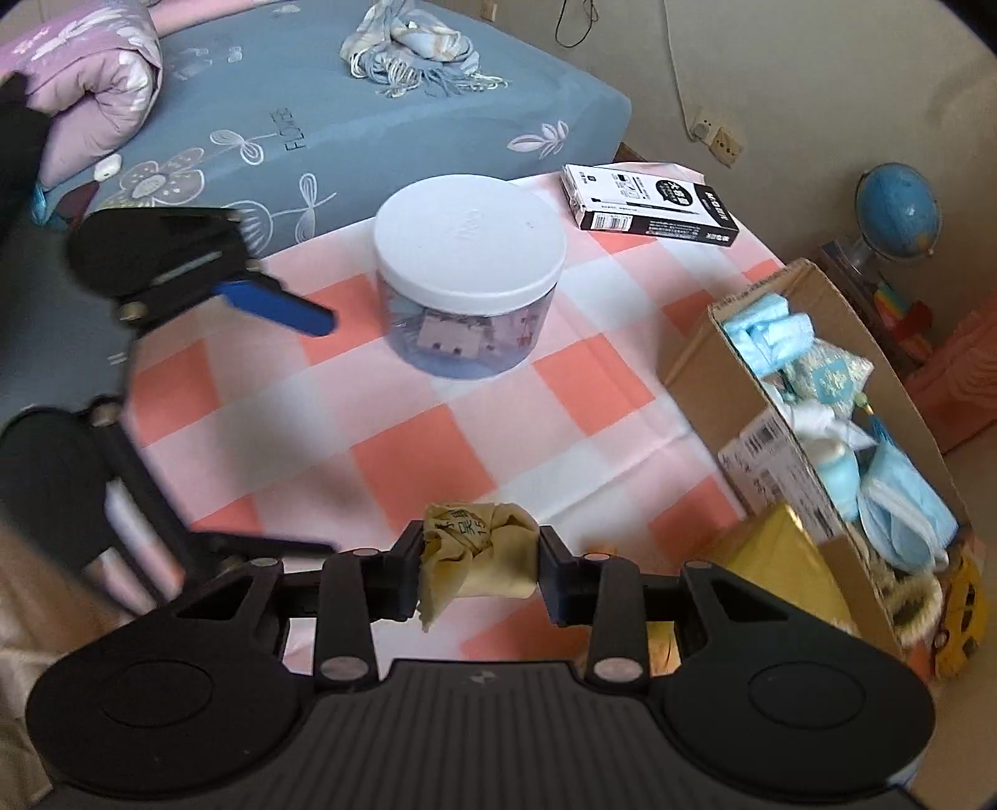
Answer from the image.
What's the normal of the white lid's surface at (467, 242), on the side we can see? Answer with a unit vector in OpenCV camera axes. x=0.13, y=-0.47, z=-0.87
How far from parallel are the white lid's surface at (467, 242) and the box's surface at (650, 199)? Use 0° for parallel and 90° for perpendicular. 1°
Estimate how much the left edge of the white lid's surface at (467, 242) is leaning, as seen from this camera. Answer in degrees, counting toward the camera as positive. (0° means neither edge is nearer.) 6
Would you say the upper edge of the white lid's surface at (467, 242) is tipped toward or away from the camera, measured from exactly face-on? Away
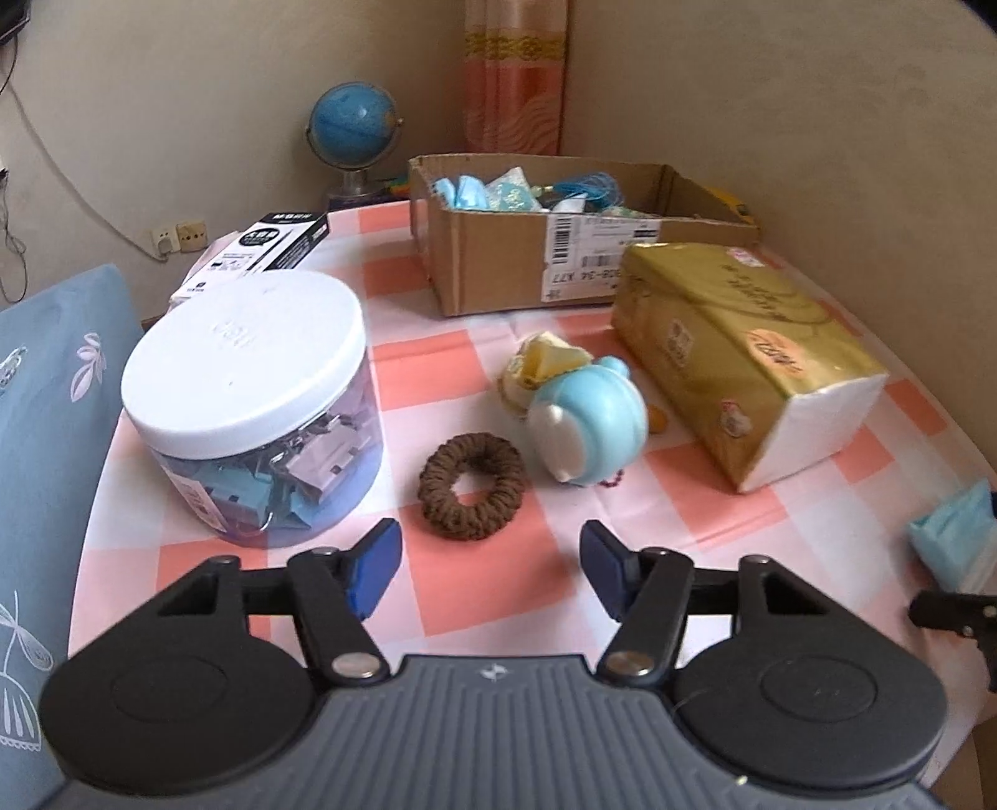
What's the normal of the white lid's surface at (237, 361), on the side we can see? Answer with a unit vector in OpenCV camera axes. x=0.06, y=-0.71, z=-0.70
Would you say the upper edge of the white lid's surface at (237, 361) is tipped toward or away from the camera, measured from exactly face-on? Away
